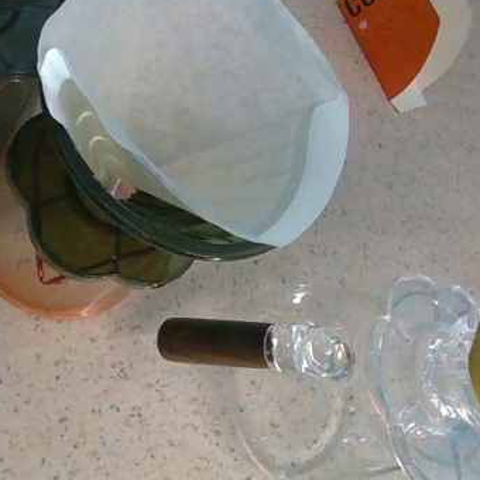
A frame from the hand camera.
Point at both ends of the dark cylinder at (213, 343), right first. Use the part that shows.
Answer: (270, 346) and (157, 339)
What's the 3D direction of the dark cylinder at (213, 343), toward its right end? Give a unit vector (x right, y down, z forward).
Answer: (0.86, -0.06, -0.50)
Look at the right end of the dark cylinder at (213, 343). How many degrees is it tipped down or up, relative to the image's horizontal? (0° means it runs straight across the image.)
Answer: Down by 3 degrees
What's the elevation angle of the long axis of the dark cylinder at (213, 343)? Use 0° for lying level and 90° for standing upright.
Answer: 63 degrees
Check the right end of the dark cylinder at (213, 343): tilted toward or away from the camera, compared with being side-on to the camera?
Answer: Toward
